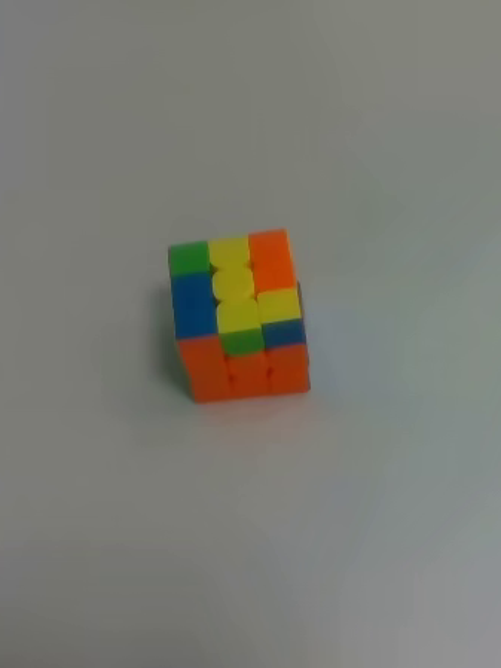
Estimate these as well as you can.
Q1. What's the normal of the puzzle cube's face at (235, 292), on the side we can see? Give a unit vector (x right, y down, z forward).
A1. x=-0.14, y=-0.57, z=-0.81

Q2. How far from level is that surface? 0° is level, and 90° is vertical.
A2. 1 degree

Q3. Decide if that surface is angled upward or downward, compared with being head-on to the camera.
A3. upward

